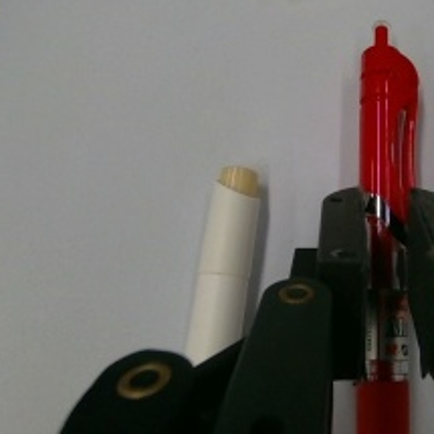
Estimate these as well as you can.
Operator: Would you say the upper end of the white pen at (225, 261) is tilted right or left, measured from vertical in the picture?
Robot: Right
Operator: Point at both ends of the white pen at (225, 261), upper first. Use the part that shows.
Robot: (240, 167) and (208, 363)
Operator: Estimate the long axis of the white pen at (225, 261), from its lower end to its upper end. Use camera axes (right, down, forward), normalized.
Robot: [0.16, -0.96, 0.22]
